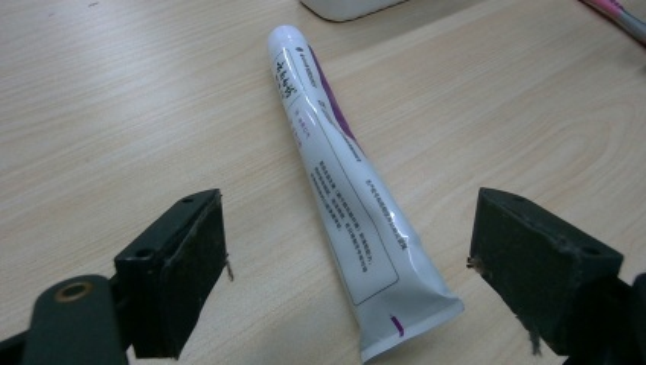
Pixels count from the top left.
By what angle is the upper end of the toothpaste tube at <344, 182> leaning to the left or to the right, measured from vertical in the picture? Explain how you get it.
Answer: Ends: upper <275, 29>; lower <415, 339>
Result: to the left by 24 deg
